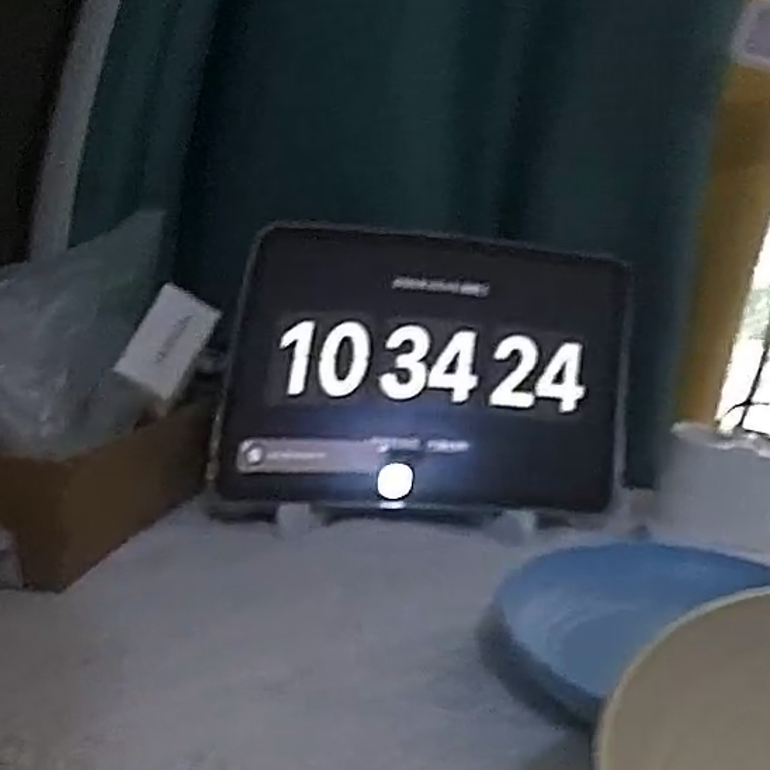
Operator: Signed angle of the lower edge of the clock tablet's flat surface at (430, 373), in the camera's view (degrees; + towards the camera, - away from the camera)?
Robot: 20
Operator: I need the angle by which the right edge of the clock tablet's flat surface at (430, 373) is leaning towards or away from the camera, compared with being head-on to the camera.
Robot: Away by 7°
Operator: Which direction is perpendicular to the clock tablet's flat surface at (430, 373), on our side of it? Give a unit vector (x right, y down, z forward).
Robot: x=0.06, y=-0.33, z=-0.94
